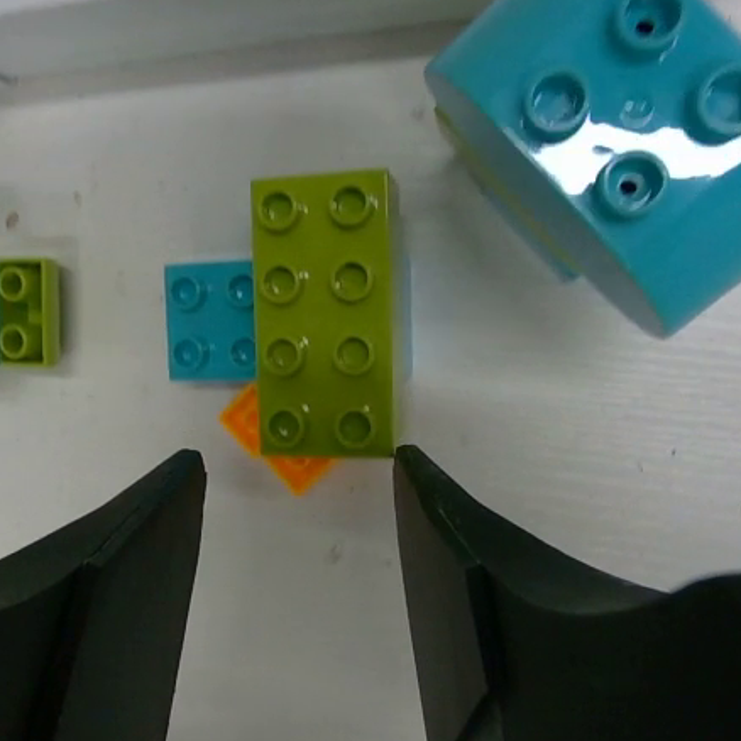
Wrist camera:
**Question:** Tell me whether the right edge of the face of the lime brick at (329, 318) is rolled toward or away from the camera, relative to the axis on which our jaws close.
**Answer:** Toward

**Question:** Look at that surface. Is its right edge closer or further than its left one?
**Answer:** Closer

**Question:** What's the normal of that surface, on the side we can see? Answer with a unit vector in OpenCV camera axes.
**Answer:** x=-0.20, y=0.06, z=-0.98

